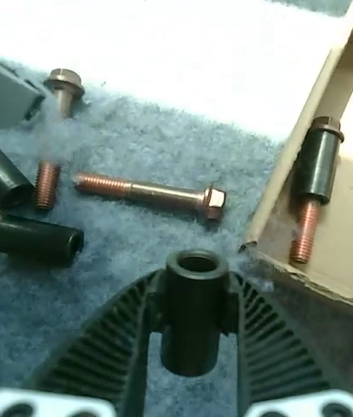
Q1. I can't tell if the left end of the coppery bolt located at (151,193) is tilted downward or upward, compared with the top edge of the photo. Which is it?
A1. upward

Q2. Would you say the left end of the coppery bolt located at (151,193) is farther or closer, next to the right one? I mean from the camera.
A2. farther

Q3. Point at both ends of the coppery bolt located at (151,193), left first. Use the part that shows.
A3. (73,179) and (224,206)

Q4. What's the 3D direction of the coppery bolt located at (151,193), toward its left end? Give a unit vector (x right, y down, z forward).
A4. [-0.97, -0.18, 0.17]

